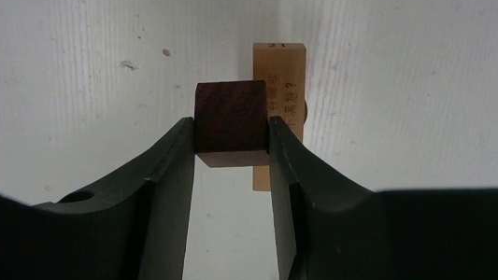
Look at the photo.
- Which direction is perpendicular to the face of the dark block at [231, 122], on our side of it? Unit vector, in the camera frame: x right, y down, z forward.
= (-0.04, -0.15, -0.99)
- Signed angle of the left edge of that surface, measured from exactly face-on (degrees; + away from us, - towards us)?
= 5
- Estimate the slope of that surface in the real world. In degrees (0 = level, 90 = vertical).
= 35 degrees.
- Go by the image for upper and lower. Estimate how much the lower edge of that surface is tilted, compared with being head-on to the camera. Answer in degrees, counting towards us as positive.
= 12
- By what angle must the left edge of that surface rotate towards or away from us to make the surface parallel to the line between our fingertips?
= Turn it towards us by 2 degrees.
